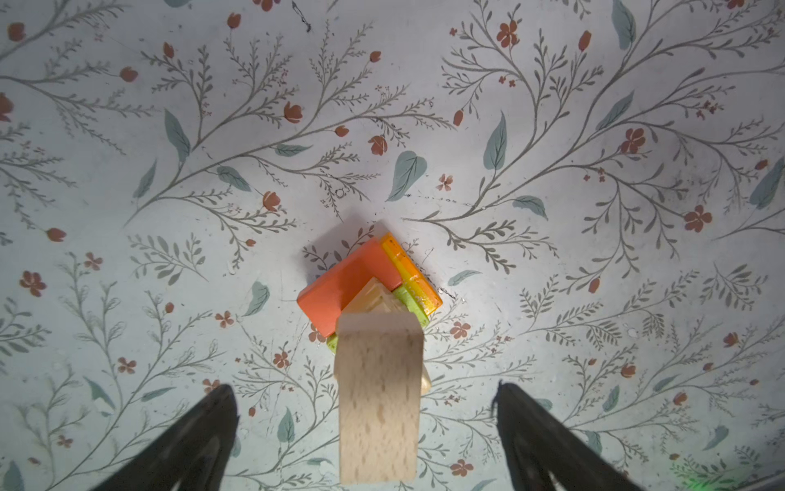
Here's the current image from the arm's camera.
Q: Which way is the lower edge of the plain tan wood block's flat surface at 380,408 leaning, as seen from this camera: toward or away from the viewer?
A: Away.
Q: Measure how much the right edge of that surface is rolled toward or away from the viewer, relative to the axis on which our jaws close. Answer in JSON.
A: {"direction": "away", "degrees": 2}
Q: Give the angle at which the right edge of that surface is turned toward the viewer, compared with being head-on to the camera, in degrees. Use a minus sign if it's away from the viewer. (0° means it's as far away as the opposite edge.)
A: -7
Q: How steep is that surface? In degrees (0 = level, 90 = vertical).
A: 2°.
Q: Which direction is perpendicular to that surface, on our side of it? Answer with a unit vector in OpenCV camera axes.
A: [0.13, 0.23, -0.96]
